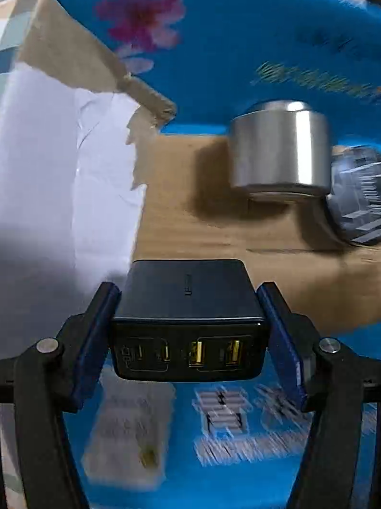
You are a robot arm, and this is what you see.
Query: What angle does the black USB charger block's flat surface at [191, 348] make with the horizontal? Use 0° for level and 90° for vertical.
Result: 16°
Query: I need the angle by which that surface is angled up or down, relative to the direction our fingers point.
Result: 4° up
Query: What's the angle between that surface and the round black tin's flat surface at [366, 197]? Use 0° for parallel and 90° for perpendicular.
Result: 15°
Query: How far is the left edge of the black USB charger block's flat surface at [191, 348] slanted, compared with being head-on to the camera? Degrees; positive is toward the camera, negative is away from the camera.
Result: 5
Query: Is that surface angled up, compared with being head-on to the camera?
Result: no
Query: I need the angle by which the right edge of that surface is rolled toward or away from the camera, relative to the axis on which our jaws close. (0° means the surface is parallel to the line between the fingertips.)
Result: 3° away
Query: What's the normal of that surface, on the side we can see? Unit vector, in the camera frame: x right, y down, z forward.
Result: x=0.07, y=0.34, z=-0.94
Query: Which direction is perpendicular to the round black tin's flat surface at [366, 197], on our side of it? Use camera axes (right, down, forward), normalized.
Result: x=0.02, y=0.10, z=-1.00
